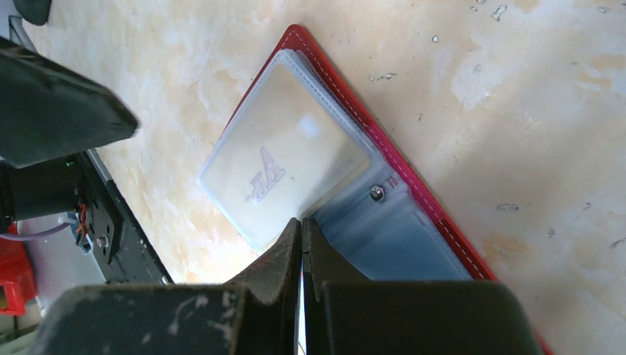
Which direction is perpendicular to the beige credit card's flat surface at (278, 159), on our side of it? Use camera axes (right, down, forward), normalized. x=-0.53, y=0.28, z=-0.80
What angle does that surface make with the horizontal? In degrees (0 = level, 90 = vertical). 9 deg
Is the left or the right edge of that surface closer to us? Right
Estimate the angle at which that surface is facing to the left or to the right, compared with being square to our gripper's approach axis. Left by 36 deg
